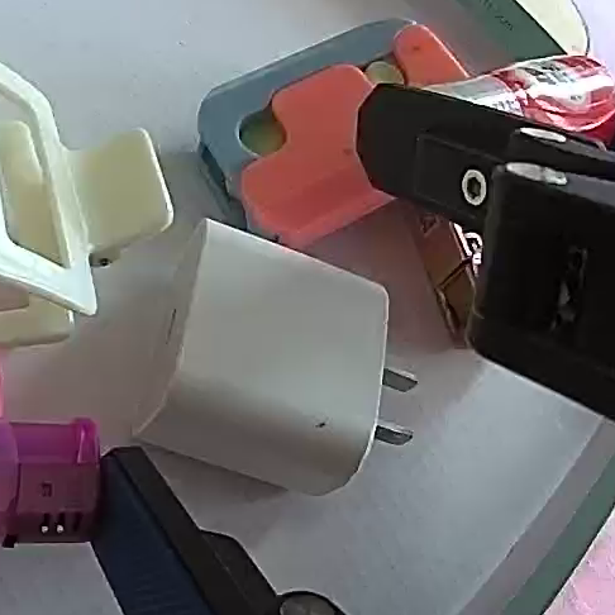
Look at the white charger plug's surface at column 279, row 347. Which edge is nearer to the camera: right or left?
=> Left.
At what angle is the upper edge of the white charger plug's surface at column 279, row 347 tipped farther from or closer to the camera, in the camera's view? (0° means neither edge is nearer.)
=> 25 deg farther.
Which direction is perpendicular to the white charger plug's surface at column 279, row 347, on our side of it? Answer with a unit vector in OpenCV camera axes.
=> [0.44, -0.43, -0.79]
